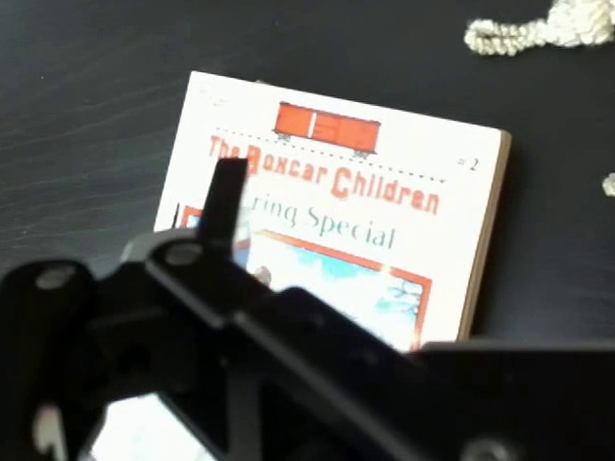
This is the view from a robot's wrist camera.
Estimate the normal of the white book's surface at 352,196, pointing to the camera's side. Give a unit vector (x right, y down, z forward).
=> x=-0.43, y=0.04, z=-0.90
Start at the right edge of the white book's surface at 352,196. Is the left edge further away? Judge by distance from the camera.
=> yes
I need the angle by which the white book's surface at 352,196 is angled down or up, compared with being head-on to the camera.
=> 0 degrees
